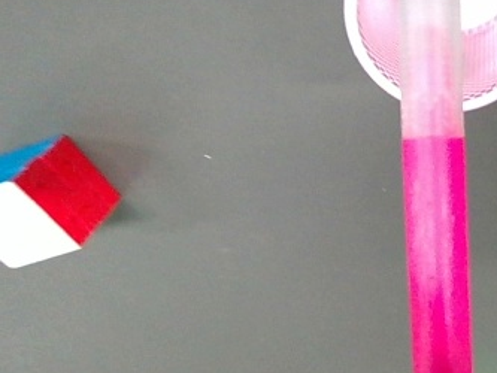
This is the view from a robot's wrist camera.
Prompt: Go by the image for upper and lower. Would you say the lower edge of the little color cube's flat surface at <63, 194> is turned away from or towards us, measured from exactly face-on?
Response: towards us

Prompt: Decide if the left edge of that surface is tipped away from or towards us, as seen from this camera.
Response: towards us

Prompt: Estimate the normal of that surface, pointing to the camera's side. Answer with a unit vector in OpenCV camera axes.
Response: (0.79, -0.26, -0.55)

